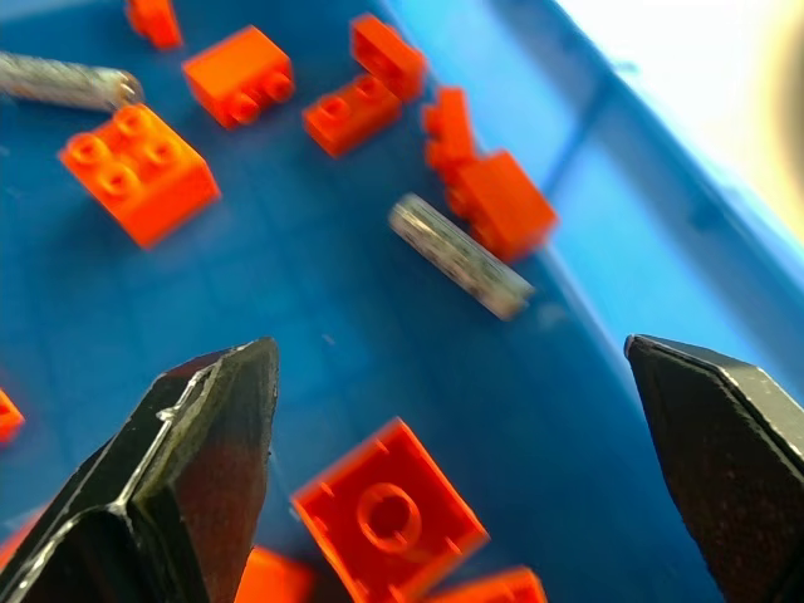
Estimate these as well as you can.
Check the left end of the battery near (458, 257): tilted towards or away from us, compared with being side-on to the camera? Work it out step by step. Ends: left (395, 204); right (522, 311)
Axis, right to left (right, down, forward): [-0.72, -0.65, 0.25]
Result: away
